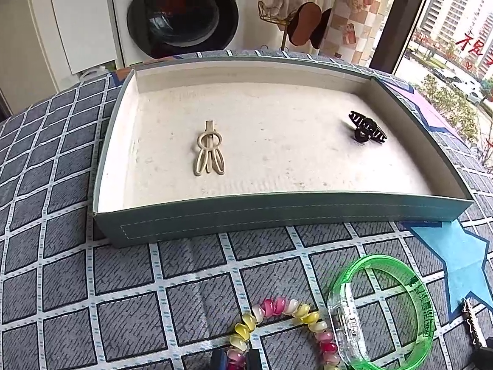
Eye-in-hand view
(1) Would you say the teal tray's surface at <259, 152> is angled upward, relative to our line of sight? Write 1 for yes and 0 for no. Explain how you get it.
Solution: Normal (right, down, forward): (0.10, -0.65, -0.75)
Result: 1
